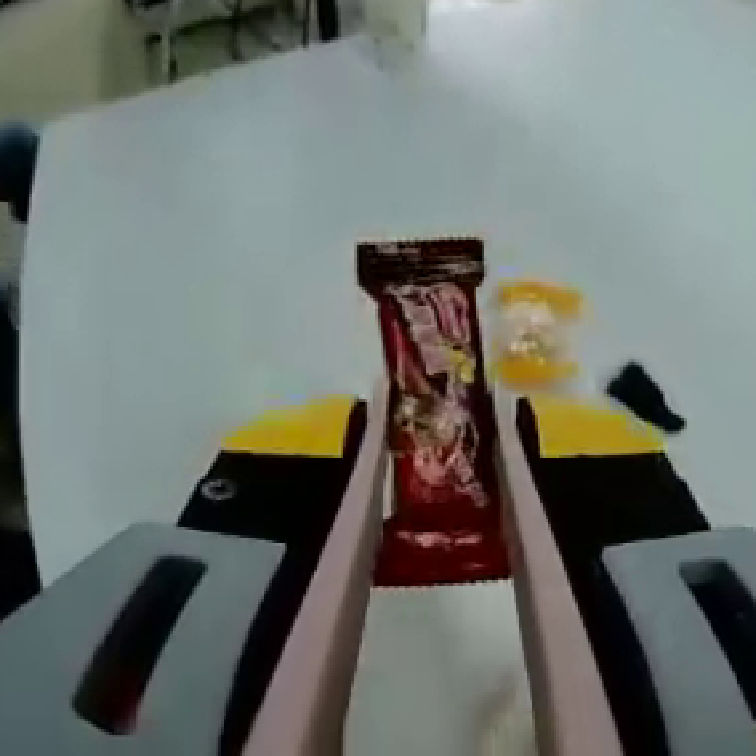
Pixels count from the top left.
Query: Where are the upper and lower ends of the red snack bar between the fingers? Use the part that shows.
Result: (420, 239) and (456, 583)
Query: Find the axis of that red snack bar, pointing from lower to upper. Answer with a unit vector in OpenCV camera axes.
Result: [-0.04, -0.94, 0.33]
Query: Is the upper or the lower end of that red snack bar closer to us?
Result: The lower end
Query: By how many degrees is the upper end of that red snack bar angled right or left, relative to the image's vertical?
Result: 6 degrees left
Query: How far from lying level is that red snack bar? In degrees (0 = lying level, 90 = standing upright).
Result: 12 degrees
